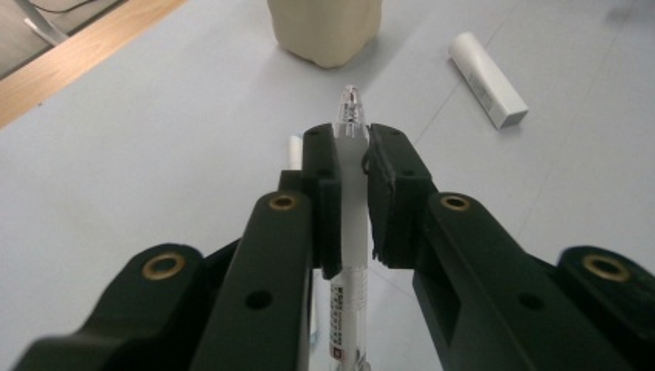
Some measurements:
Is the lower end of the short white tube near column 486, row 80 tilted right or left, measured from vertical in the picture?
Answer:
Right.
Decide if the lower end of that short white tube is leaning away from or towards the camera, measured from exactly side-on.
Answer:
Towards the camera.
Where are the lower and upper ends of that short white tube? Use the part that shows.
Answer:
column 516, row 123 and column 455, row 37
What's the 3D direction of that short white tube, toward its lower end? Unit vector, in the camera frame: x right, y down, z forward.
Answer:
(0.28, 0.84, -0.46)
